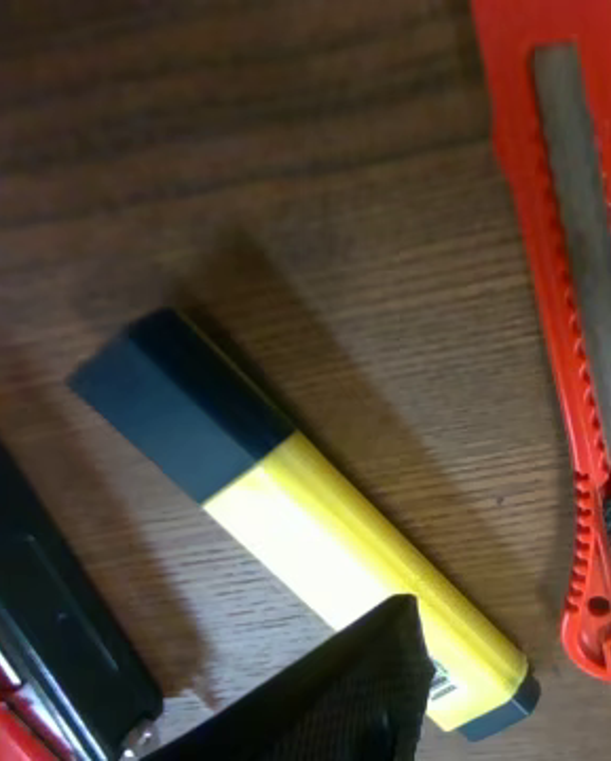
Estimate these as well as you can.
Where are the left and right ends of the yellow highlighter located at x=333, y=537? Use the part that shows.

x=108, y=339 and x=532, y=709

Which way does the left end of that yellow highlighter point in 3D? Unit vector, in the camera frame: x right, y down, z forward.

(-0.68, -0.73, 0.02)

